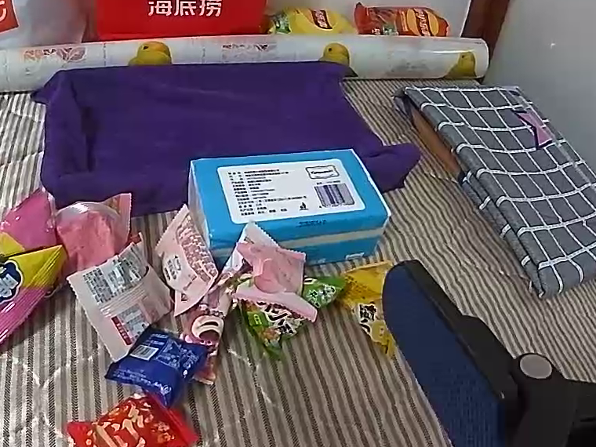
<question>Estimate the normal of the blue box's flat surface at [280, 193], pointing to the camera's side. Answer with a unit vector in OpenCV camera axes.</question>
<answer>(0.21, -0.66, -0.72)</answer>
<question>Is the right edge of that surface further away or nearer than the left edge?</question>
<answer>further away</answer>
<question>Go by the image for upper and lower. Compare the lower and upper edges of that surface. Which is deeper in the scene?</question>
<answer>upper</answer>
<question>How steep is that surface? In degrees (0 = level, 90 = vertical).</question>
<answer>2°</answer>
